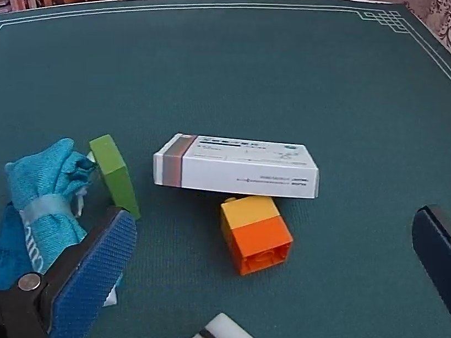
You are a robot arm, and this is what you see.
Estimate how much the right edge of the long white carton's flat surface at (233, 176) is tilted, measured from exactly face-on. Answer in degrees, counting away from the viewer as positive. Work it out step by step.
Normal (right, down, forward): (-0.07, 0.20, -0.98)
Result: -3

